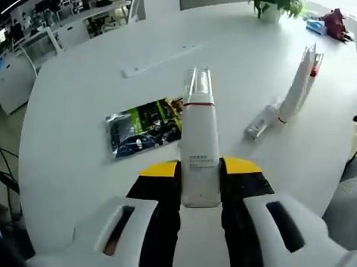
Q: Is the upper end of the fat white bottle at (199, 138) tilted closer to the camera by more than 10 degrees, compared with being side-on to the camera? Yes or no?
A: no
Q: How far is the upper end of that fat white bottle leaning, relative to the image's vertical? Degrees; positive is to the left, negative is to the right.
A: 1
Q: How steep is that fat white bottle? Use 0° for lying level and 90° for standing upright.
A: 12 degrees
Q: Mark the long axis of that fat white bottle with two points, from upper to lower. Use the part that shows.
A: (197, 68) and (201, 207)
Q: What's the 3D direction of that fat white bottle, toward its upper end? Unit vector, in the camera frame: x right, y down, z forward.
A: [0.04, -0.93, 0.36]
